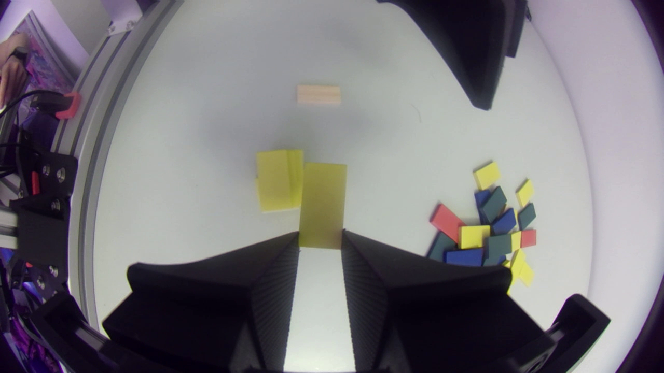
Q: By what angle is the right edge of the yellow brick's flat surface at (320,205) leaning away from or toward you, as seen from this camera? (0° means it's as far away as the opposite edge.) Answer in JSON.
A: {"direction": "none", "degrees": 0}
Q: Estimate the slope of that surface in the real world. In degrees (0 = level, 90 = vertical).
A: 8 degrees.
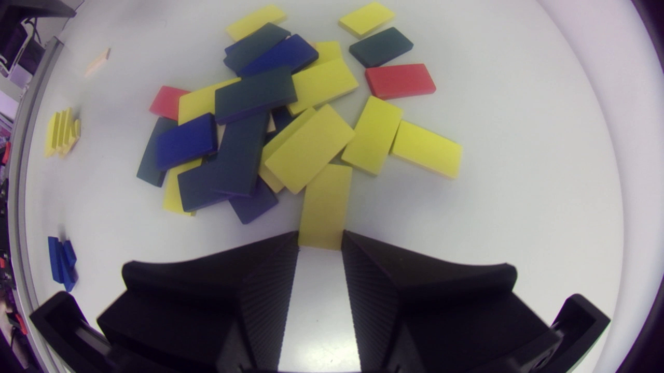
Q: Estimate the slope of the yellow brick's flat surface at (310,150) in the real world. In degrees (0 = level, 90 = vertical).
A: 13 degrees.
